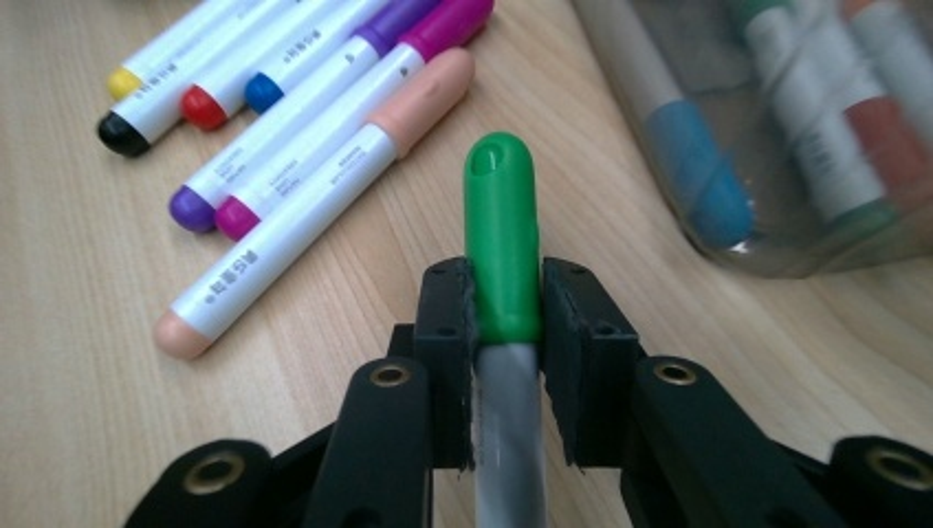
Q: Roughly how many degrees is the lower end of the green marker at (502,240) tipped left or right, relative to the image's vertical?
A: Right by 4 degrees
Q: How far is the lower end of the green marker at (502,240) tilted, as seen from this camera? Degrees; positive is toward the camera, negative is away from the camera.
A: 21
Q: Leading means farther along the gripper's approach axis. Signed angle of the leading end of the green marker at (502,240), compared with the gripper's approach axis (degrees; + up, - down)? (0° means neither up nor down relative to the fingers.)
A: 55
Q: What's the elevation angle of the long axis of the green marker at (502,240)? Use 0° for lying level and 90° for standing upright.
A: 9 degrees
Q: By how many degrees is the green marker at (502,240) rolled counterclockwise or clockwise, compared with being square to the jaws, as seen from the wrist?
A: Counterclockwise by 3 degrees
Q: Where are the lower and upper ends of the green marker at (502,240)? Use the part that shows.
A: (509,345) and (495,132)
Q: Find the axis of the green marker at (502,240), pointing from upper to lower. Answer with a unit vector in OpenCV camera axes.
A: (0.04, 0.95, -0.30)
